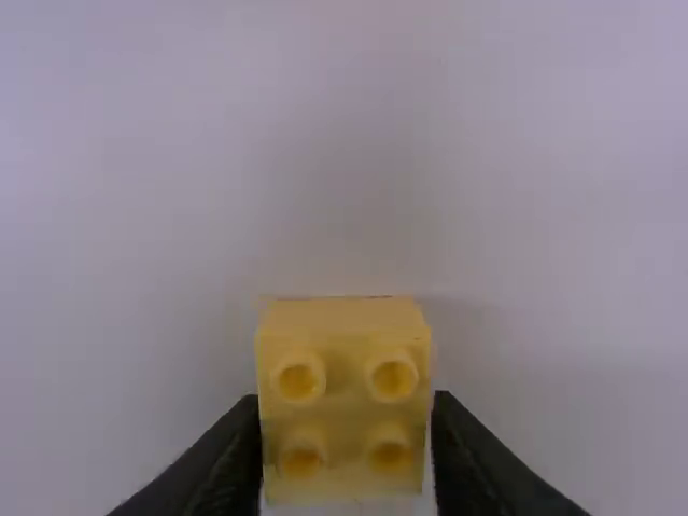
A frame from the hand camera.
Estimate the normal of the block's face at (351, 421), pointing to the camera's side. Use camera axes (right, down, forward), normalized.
x=0.02, y=0.22, z=-0.98
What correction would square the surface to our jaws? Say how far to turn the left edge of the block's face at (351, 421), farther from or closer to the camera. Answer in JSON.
{"turn": "farther", "degrees": 2}
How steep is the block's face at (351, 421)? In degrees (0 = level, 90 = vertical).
0 deg.
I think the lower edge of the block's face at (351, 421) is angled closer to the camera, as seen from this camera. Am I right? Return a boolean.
False
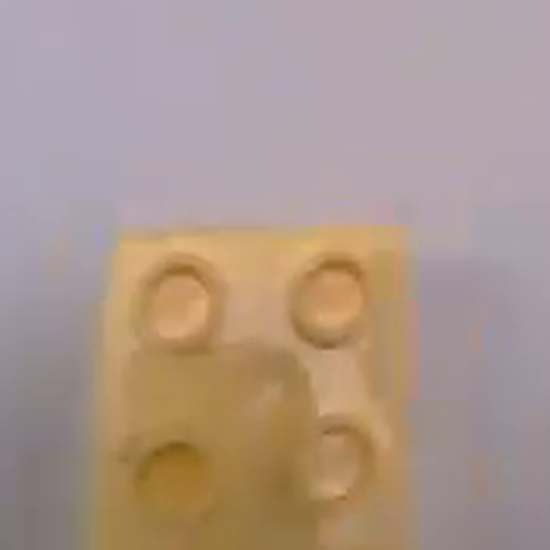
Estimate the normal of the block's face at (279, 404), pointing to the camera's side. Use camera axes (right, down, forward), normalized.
x=0.13, y=-0.11, z=-0.99
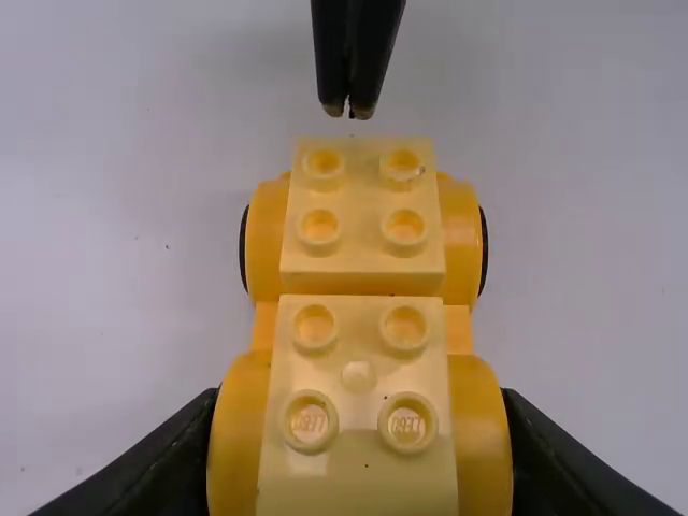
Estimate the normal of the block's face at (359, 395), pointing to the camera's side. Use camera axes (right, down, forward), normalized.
x=-0.05, y=-0.45, z=-0.89
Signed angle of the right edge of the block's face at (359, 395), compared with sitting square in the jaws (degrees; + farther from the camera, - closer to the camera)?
-2
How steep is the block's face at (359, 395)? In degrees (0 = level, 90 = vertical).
3 deg.
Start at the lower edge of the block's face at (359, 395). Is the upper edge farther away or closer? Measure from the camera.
Farther away.
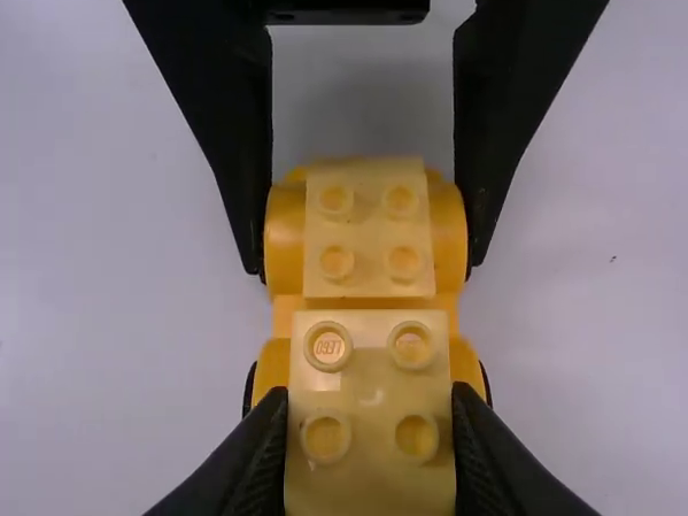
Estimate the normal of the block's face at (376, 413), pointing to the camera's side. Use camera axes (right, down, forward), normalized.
x=-0.06, y=-0.32, z=-0.95
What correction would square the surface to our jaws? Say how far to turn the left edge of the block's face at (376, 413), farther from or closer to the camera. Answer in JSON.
{"turn": "none", "degrees": 0}
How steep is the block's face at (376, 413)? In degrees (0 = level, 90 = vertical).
3 deg.
